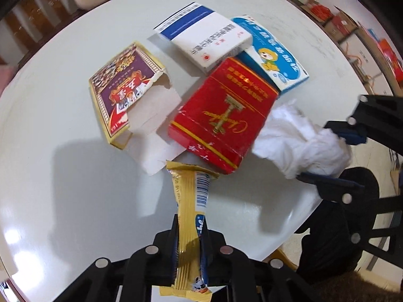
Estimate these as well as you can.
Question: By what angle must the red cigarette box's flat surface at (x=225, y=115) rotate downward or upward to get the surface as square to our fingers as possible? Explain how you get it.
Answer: Normal (right, down, forward): [0.19, -0.15, -0.97]
Fingers: [-0.09, -0.10, 0.99]
Result: turn it 15 degrees downward

